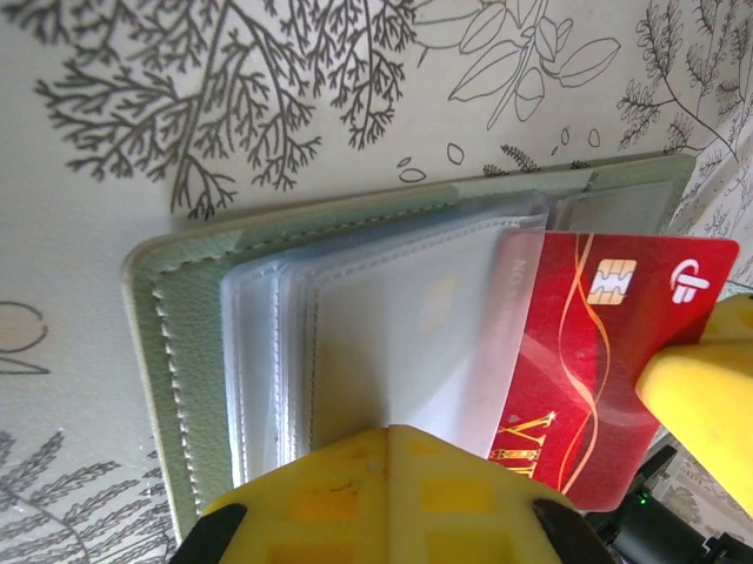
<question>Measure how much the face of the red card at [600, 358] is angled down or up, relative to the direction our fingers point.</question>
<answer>down by 3 degrees</answer>
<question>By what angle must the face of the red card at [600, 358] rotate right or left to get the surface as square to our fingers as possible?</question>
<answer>0 degrees</answer>
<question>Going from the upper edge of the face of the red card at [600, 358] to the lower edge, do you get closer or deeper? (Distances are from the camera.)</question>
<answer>deeper</answer>
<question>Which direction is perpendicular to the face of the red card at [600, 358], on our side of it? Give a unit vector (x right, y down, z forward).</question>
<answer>[-0.01, 0.48, -0.88]</answer>
